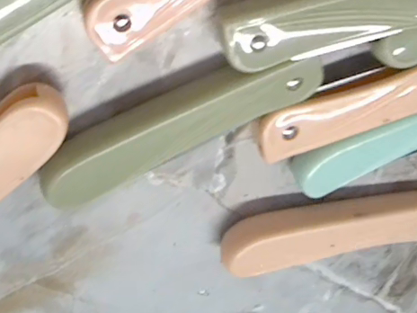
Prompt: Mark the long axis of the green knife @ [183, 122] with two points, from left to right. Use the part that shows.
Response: [40, 184] and [321, 63]

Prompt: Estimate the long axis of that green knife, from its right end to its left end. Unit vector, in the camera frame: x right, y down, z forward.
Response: [-0.93, 0.37, -0.07]

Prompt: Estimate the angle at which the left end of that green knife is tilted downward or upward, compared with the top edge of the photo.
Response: down by 23°

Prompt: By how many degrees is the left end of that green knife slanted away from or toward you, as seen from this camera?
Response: toward by 3°

